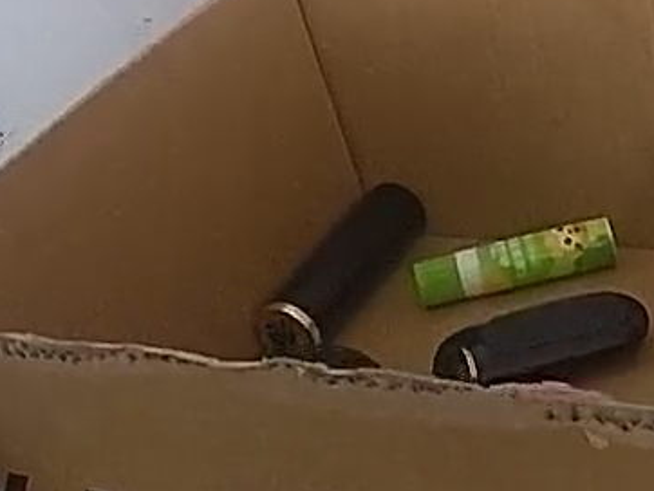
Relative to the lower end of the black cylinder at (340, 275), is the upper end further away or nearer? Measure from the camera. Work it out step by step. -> Ends: upper (411, 190); lower (269, 360)
Axis, lower to upper (right, down, forward): [0.51, -0.59, 0.62]
Result: Further away.
